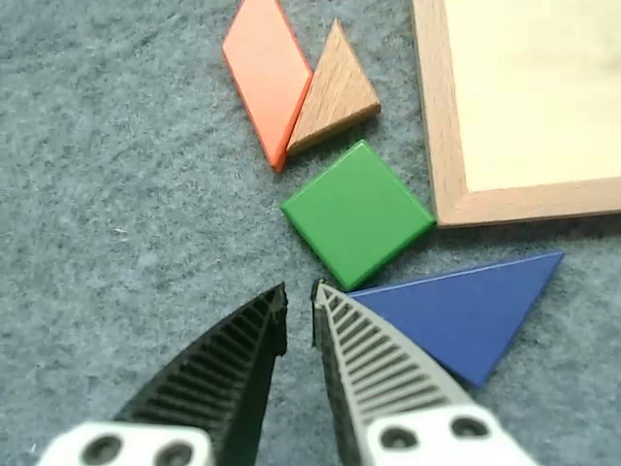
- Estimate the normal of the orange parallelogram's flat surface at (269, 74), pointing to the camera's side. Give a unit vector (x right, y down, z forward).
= (-0.16, -0.14, -0.98)
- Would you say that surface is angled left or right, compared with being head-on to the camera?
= Left
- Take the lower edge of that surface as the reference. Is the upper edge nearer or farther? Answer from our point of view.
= Farther
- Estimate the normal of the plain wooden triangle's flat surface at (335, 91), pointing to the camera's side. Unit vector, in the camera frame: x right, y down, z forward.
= (-0.17, -0.14, -0.98)
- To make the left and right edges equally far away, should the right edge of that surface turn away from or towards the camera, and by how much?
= Turn it 8 deg away from the camera
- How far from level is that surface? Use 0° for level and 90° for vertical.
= 0 deg
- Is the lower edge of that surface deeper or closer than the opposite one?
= Closer
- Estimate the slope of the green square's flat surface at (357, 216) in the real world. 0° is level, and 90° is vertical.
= 2 deg
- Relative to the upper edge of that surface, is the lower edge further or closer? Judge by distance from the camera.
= Closer
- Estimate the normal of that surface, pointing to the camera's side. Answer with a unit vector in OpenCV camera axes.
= (-0.15, -0.13, -0.98)
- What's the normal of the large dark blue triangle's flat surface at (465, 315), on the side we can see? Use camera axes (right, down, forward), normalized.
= (-0.17, -0.15, -0.97)
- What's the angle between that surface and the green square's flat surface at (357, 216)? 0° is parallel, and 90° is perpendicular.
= 1 deg
